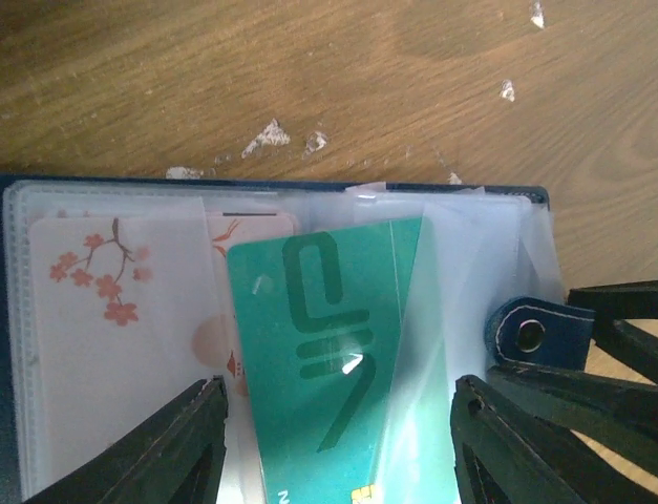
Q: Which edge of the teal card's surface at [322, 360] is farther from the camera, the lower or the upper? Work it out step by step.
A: Normal (right, down, forward): (0.26, 0.09, -0.96)
Result: The lower edge
